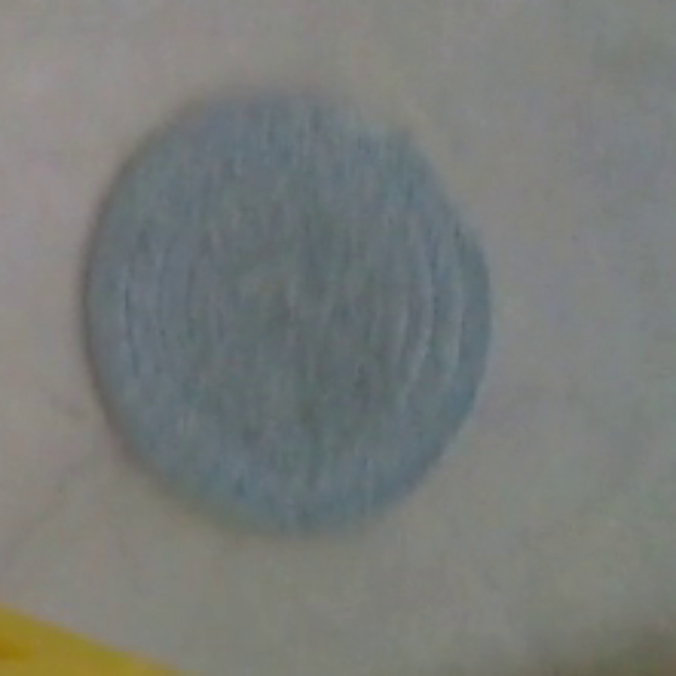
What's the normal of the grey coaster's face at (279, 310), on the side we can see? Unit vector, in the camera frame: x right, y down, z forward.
(0.59, 0.03, -0.81)
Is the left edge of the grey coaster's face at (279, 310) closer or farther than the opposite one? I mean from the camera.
closer
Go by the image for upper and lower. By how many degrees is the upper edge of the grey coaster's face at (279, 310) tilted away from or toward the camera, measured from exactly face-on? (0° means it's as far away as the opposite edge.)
1 degree toward
